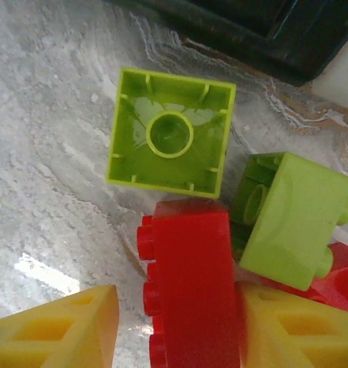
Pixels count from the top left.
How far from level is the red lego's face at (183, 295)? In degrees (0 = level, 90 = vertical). 7°.
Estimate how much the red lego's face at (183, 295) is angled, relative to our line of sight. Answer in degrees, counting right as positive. 3
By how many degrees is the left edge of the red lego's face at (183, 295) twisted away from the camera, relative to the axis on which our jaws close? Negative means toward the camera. -1
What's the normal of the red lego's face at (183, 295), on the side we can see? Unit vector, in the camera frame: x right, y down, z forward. [0.01, -0.05, -1.00]
